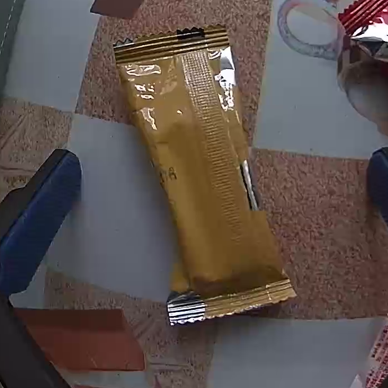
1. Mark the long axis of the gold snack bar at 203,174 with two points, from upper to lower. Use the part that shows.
166,31 and 246,313
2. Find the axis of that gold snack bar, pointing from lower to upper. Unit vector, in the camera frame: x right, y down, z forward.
(-0.26, -0.97, 0.00)
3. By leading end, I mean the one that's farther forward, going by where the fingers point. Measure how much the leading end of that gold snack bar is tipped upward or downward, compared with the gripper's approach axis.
up by 53°
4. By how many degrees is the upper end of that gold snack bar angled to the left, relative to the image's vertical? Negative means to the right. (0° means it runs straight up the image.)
16
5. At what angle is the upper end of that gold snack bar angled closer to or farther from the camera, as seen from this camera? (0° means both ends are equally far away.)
farther by 3°
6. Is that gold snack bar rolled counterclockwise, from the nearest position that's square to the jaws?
yes
